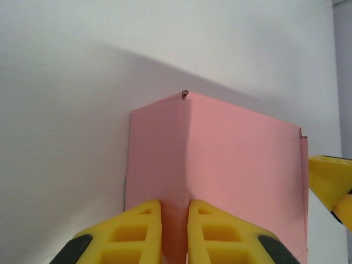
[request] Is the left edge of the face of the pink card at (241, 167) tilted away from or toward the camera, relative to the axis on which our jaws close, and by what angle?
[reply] 45 degrees toward the camera
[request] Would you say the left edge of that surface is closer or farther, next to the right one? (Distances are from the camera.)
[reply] closer
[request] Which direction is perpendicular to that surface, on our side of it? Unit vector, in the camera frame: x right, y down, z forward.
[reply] (0.70, -0.05, -0.71)
